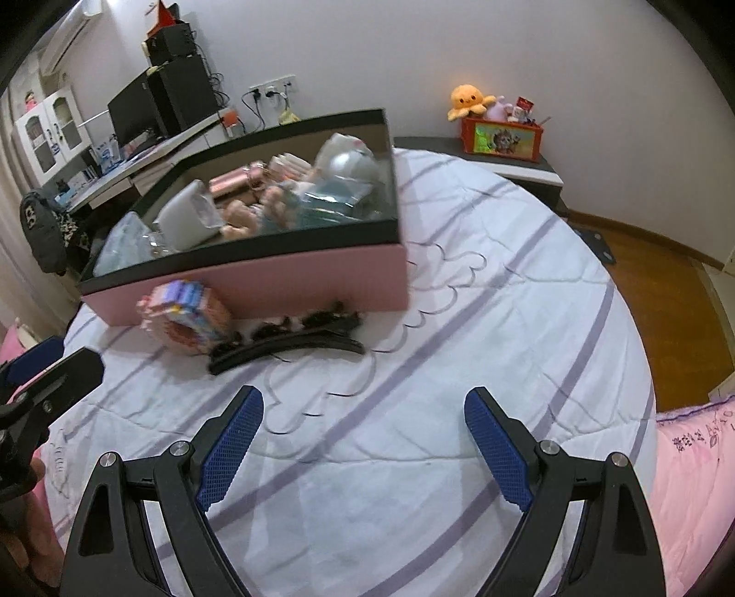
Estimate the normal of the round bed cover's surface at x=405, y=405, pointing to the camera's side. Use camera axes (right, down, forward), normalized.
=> x=-0.14, y=-0.63, z=-0.76
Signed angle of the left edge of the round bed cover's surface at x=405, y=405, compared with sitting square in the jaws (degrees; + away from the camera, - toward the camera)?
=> 9
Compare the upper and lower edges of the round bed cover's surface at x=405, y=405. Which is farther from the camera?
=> The upper edge
